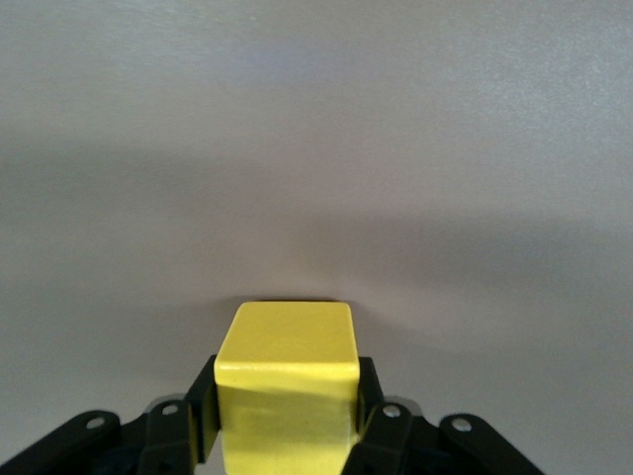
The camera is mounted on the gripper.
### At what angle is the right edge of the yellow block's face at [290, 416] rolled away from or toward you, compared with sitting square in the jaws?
1 deg toward.

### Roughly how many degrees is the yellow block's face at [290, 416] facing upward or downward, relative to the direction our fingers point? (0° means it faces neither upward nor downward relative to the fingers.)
8 deg down.

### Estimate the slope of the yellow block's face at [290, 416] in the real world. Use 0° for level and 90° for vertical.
3 deg.

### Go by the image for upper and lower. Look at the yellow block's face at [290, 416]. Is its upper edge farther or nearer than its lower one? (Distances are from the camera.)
Nearer.

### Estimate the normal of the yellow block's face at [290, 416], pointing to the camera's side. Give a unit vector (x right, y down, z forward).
(-0.02, 0.25, -0.97)

